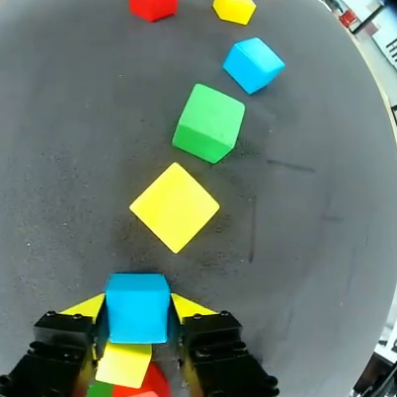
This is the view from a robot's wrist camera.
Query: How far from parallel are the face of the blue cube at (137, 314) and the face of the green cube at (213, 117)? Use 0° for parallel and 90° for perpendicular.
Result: 2°
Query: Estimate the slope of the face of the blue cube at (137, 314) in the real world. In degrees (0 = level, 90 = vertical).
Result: 2°
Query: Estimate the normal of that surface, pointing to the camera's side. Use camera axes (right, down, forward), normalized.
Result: x=0.25, y=-0.06, z=-0.97
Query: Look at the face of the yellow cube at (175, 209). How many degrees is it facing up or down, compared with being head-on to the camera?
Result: 1° up
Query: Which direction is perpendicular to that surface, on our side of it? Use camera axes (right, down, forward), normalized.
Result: x=0.23, y=-0.08, z=-0.97
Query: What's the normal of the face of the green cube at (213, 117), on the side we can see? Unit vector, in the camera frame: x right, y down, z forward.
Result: x=0.25, y=-0.09, z=-0.96
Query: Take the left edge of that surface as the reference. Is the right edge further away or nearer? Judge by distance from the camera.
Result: further away
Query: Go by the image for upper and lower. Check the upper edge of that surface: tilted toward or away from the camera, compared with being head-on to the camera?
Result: away from the camera
